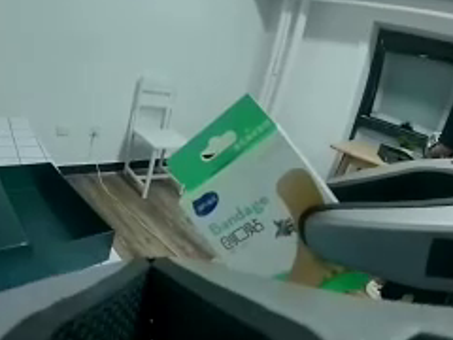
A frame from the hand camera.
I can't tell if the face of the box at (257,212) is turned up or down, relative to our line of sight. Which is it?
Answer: down
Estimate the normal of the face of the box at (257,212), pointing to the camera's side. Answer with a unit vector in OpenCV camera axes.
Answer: [-0.14, 0.31, -0.94]
